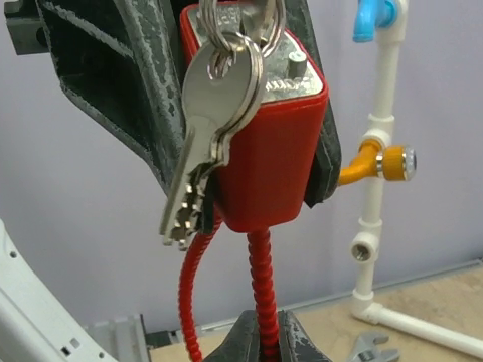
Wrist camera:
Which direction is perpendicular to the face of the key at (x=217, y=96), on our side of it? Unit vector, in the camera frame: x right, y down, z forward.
[-0.68, -0.07, -0.73]
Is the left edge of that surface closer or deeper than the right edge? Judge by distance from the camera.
deeper
